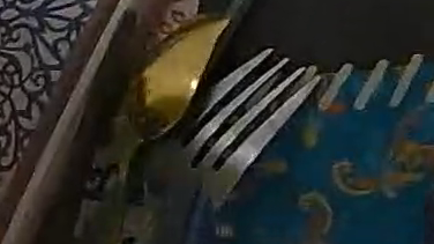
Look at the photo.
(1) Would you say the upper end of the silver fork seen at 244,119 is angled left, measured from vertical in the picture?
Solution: no
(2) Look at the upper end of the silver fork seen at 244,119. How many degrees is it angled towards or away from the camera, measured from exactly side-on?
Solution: 7 deg away
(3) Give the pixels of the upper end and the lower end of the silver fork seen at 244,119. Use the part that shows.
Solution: 295,53 and 192,186
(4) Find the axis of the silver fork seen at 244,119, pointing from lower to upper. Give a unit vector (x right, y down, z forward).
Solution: (0.61, -0.78, 0.10)
